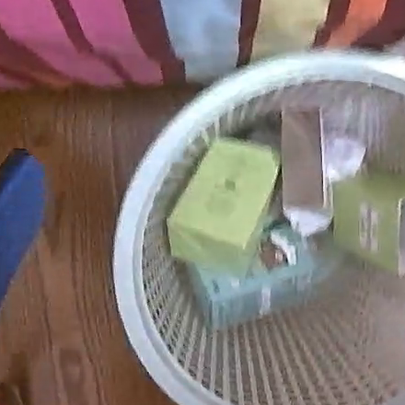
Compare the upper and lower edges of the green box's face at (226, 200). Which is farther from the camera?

Upper

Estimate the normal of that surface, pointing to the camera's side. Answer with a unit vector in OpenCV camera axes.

(0.00, -0.51, -0.86)

